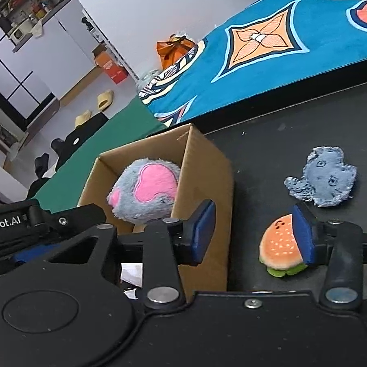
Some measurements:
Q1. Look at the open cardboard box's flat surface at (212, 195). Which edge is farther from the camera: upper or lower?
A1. the upper edge

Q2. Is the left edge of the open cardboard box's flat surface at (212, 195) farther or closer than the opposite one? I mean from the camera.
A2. closer

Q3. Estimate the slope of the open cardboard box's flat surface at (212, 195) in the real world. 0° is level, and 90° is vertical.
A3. 85 degrees

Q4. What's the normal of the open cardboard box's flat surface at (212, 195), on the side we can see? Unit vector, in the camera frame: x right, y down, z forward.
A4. (0.74, -0.25, -0.63)

